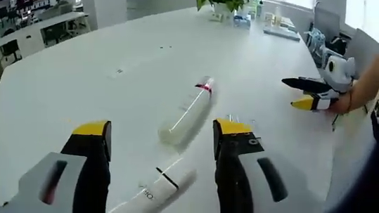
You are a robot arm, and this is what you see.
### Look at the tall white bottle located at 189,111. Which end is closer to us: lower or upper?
Lower.

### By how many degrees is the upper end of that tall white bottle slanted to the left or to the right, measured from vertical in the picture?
36° right.

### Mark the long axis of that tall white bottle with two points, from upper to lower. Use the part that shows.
212,78 and 164,143

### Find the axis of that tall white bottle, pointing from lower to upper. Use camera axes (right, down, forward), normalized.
(0.49, -0.67, 0.57)

